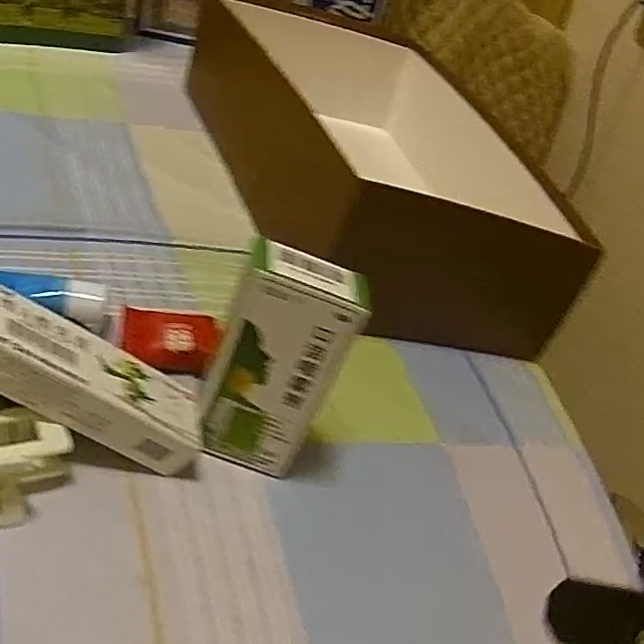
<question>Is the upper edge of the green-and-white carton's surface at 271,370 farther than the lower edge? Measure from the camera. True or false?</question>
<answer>false</answer>
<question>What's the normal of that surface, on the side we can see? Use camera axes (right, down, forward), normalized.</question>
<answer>(0.01, 0.56, -0.83)</answer>
